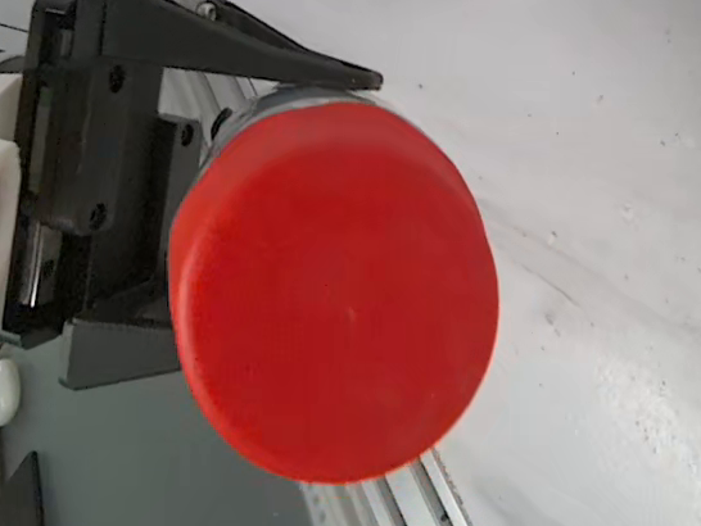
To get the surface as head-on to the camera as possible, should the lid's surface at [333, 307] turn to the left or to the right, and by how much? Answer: Turn it left by 5°
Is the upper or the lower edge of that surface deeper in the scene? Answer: Lower
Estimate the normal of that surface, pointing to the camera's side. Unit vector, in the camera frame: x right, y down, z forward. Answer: [0.10, 0.23, -0.97]
